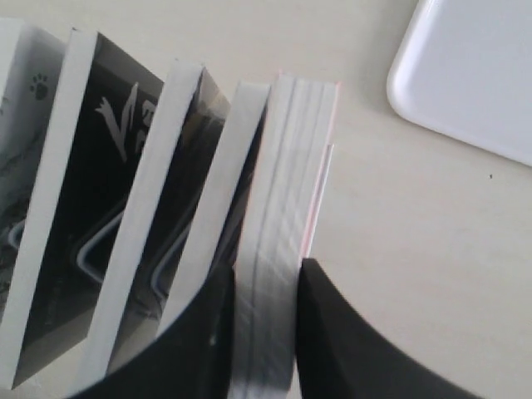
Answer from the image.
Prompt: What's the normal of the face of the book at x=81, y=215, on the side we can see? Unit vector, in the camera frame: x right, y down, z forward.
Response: x=0.96, y=0.27, z=-0.08

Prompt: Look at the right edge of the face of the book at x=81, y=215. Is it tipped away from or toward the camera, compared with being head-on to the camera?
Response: Away from the camera.

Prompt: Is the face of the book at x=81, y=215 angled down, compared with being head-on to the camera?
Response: Yes.

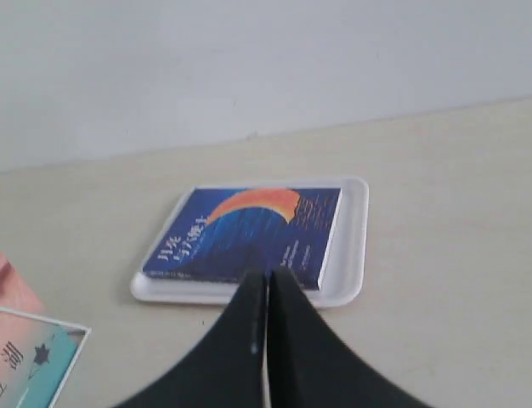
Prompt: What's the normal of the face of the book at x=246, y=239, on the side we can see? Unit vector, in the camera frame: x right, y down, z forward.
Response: x=-0.26, y=-0.75, z=-0.61

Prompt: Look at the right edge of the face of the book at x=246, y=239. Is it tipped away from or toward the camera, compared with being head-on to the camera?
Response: Toward the camera.

